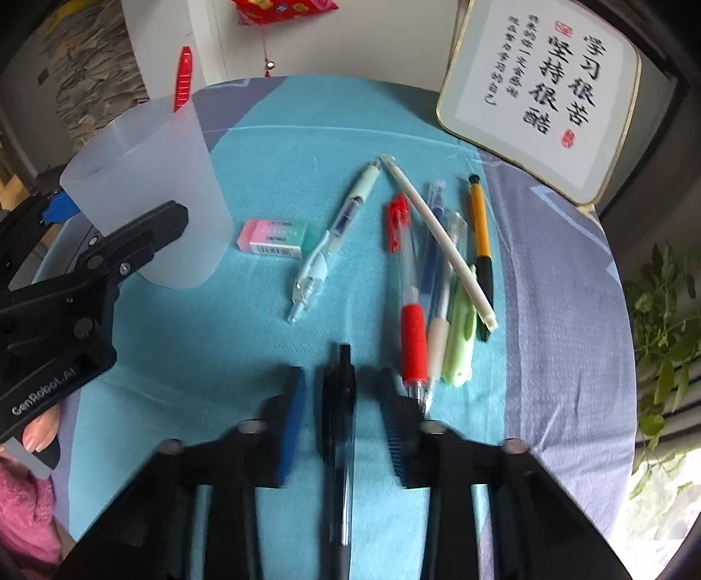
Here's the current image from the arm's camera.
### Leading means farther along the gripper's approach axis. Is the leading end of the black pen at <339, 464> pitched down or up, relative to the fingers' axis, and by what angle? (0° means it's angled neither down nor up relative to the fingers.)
53 deg up

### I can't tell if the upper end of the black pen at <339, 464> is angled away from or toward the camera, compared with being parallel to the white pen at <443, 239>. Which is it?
toward

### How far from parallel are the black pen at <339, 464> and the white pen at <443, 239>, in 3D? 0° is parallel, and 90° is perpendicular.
17 deg

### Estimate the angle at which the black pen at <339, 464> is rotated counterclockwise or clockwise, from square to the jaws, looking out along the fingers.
1 deg counterclockwise

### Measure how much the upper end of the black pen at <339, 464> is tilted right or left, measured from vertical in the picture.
1 deg left

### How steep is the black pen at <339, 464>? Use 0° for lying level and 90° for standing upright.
3 deg

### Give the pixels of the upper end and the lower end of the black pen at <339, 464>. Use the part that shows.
<338, 345> and <341, 579>

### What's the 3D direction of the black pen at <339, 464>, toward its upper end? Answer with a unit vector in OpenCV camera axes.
(-0.02, -0.90, 0.43)

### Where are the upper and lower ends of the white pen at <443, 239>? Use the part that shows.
<382, 155> and <495, 329>

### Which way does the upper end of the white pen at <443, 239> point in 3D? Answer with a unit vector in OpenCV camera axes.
(-0.26, -0.79, 0.55)

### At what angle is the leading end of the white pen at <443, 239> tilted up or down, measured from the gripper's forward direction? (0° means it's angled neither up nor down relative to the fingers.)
43 deg up

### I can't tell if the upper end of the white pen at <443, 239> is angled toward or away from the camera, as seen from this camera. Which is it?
away

